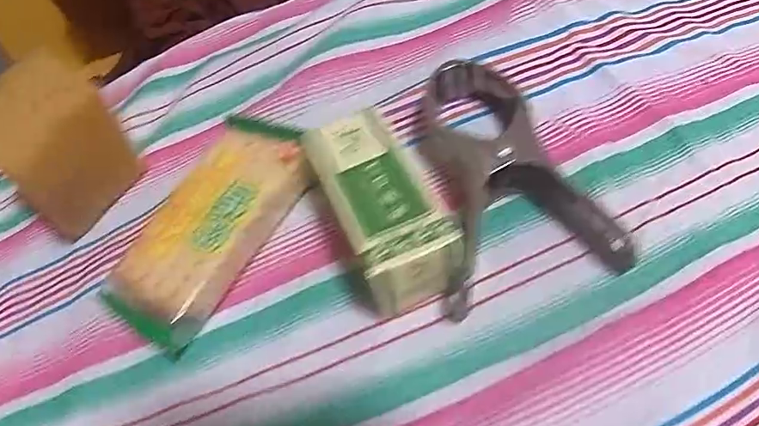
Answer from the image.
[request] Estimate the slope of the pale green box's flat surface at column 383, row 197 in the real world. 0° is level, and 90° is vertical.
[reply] 1°
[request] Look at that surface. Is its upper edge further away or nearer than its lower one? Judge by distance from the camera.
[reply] further away
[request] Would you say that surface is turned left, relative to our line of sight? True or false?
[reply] true
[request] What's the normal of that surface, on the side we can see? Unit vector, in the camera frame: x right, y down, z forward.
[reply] x=-0.16, y=-0.58, z=-0.80
